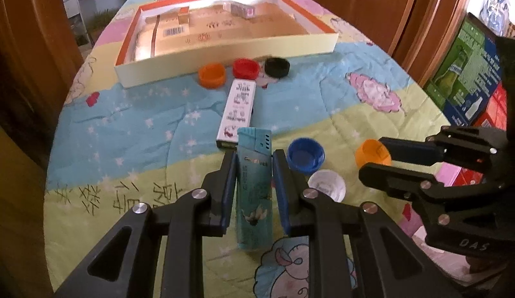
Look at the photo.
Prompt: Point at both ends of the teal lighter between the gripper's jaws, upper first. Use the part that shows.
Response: (254, 127) and (252, 250)

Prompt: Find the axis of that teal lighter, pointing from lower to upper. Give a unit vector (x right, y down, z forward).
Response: [0.02, -0.98, 0.20]

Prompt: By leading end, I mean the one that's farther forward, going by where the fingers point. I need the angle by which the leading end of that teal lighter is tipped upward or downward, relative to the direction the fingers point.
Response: 50° up

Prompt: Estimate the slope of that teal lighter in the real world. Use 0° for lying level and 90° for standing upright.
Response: 18°

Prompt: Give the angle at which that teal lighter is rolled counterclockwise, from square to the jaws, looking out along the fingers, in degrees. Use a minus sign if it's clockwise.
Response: -1

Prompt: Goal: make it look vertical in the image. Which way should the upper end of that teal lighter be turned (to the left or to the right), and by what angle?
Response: turn it 1° left

